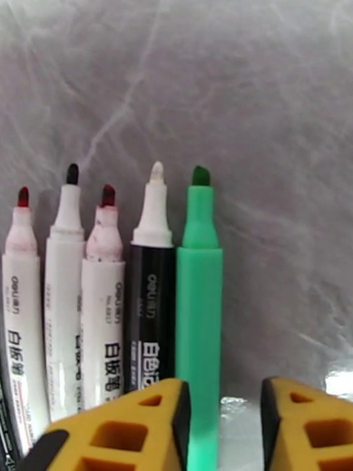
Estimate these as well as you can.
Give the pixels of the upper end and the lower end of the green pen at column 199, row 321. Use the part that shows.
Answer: column 196, row 166 and column 206, row 470
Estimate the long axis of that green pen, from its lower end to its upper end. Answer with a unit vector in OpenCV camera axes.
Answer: (-0.01, -1.00, 0.03)
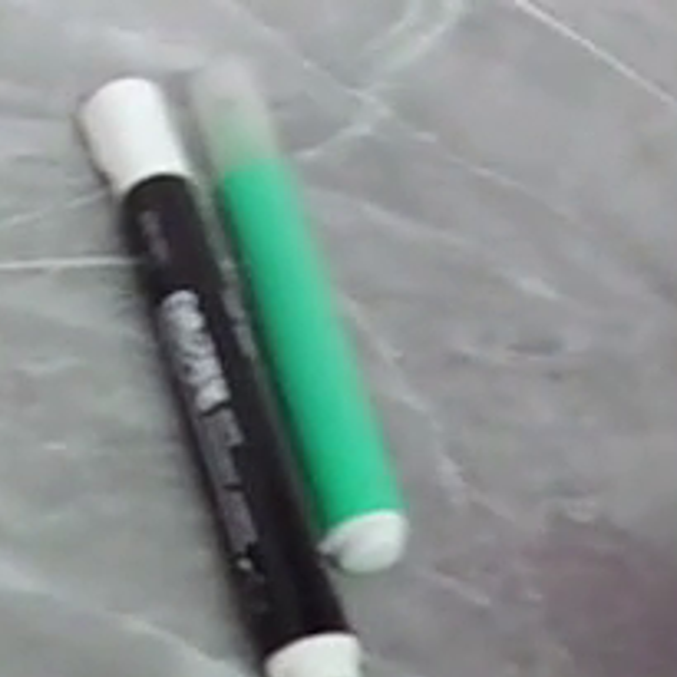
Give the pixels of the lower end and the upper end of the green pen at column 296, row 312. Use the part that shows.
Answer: column 378, row 570 and column 210, row 65
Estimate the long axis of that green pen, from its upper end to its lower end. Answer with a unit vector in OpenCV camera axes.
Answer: (0.25, 0.78, -0.57)
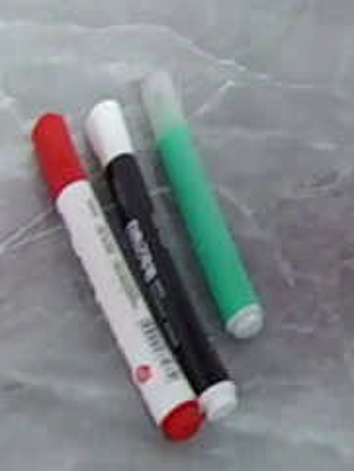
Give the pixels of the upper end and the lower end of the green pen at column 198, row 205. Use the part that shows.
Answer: column 153, row 74 and column 253, row 335
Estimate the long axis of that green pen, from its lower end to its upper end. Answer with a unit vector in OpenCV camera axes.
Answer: (-0.35, -0.77, 0.54)
